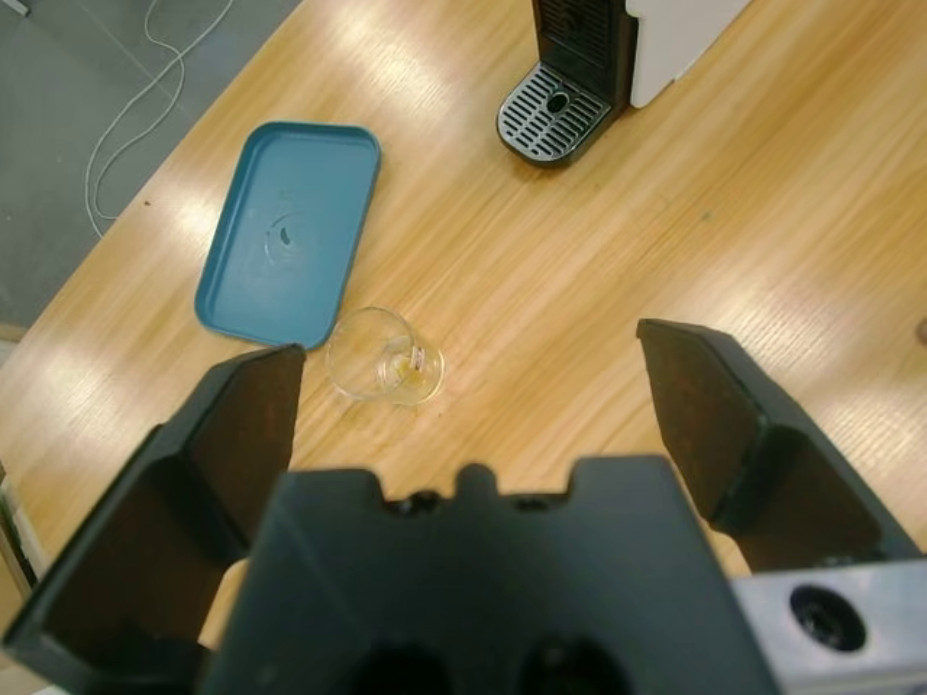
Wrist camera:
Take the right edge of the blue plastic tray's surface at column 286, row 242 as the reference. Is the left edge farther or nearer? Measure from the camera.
Farther.
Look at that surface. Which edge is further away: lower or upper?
The upper edge.
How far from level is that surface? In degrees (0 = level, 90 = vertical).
0°.
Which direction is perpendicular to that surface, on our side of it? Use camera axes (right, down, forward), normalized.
(-0.27, -0.20, -0.94)
